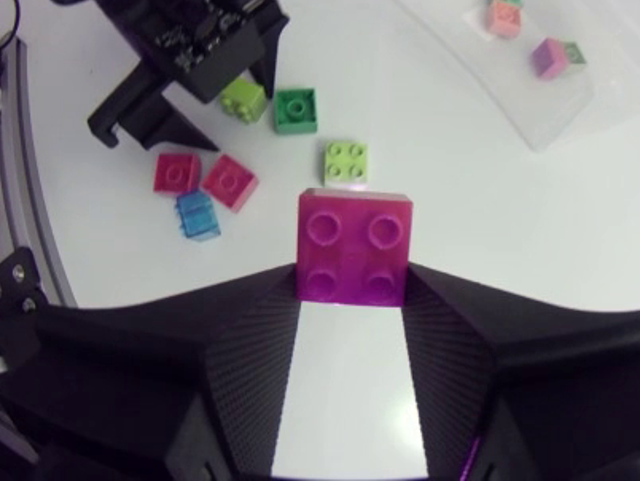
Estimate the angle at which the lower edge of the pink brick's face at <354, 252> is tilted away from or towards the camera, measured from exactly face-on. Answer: Away by 15 degrees
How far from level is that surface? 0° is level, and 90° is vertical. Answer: 19 degrees
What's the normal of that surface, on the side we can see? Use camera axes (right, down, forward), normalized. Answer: [-0.11, 0.23, -0.97]
